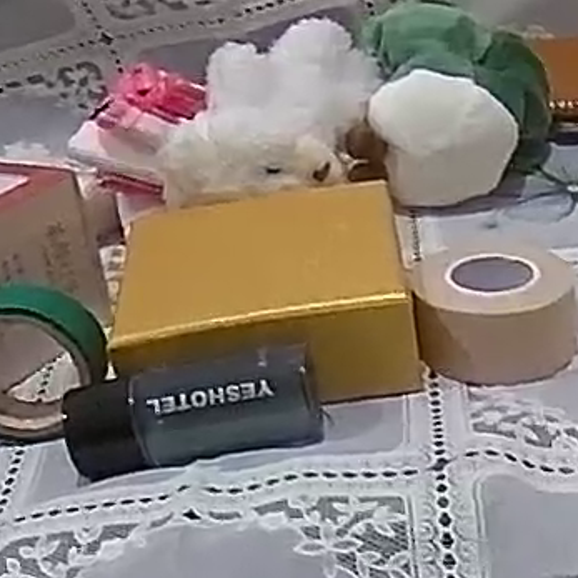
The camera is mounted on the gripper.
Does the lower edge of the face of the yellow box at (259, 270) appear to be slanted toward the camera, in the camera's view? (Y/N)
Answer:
Y
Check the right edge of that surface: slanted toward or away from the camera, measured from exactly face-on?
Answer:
Toward the camera
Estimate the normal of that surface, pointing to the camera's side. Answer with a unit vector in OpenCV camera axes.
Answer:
(-0.17, -0.85, -0.50)
